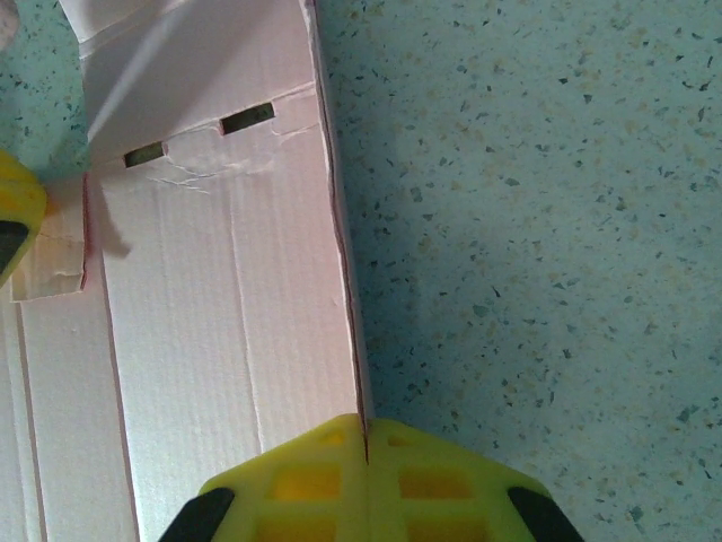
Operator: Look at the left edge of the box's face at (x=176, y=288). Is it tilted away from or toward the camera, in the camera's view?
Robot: Away from the camera.
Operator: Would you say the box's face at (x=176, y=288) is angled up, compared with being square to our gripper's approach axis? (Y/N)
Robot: Y
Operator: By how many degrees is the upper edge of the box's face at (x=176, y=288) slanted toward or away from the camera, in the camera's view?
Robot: 3 degrees toward the camera.
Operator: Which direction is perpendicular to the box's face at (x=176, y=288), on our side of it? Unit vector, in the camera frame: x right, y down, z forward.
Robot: [-0.27, 0.00, -0.96]
